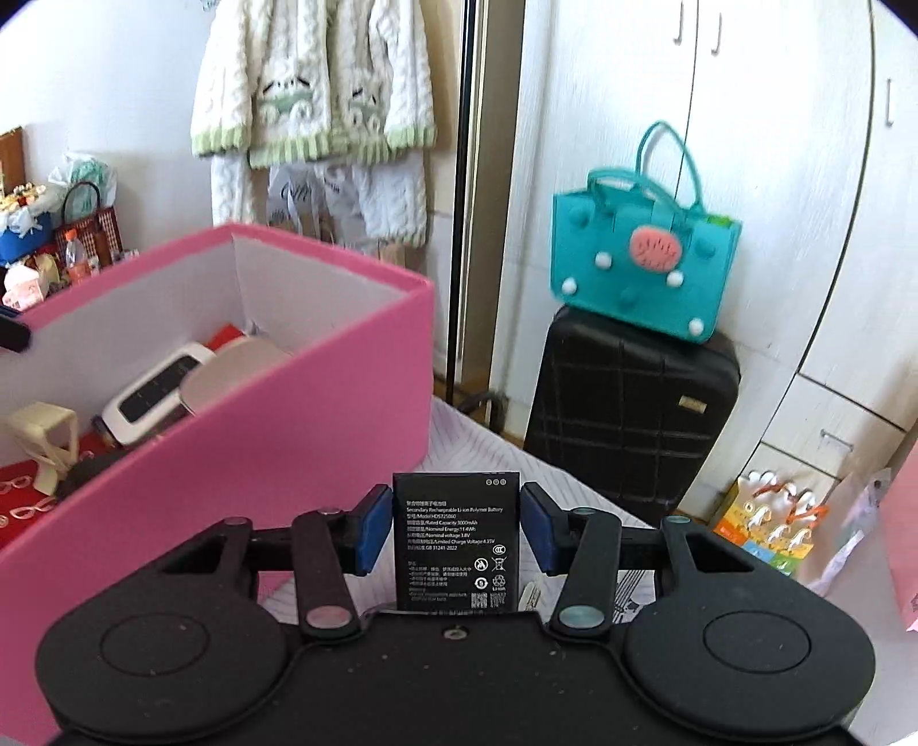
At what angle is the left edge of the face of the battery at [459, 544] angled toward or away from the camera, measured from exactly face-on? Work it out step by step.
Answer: Normal (right, down, forward): x=-0.02, y=-0.37, z=-0.93
Result: Away by 1 degree.
